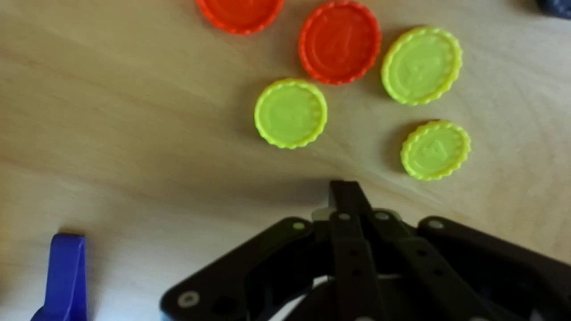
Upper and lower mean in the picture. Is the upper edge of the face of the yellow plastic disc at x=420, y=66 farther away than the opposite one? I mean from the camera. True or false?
False
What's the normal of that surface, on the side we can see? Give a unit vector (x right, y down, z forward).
x=0.04, y=0.53, z=-0.85
